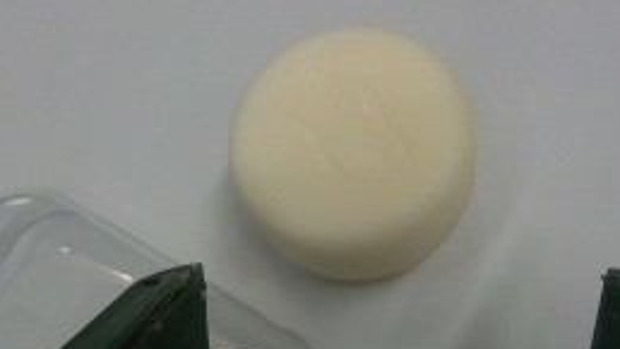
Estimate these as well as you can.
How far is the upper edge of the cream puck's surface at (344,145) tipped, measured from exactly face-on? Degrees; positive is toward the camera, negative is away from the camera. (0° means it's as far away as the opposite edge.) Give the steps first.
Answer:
Normal (right, down, forward): [-0.20, -0.38, -0.90]
Result: -26
